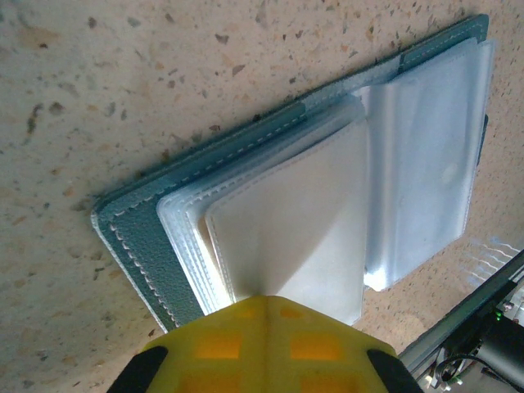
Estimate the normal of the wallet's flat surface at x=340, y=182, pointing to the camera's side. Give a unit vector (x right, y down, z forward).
(0.57, 0.34, -0.75)
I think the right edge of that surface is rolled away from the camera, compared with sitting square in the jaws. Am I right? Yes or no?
Yes
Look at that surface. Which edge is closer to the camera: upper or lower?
The upper edge
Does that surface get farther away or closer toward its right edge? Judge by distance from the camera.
Farther away
